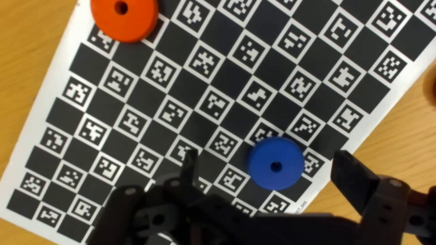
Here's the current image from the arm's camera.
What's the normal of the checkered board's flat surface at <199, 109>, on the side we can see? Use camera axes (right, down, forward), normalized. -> (-0.01, 0.28, -0.96)
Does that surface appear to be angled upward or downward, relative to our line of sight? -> Down.
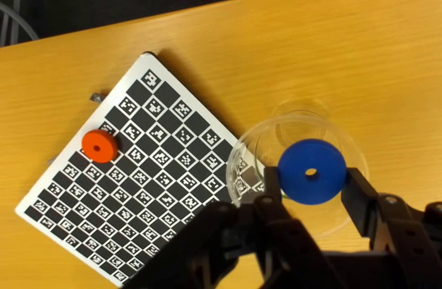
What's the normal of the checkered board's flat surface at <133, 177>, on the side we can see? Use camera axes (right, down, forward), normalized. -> (-0.23, 0.43, -0.87)
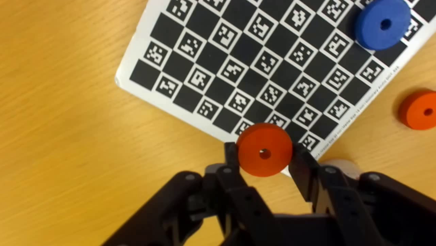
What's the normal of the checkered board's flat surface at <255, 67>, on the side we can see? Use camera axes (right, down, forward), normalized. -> (0.01, 0.42, -0.91)
